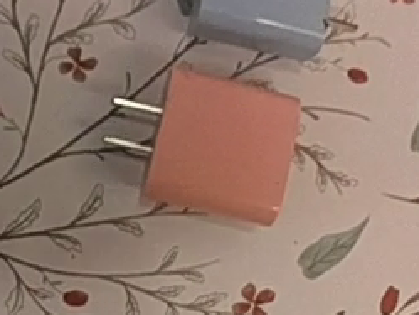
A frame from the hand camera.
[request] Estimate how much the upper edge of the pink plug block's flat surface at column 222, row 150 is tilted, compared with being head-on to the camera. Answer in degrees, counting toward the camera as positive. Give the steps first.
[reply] Normal (right, down, forward): (0.17, -0.04, -0.99)
Result: -3
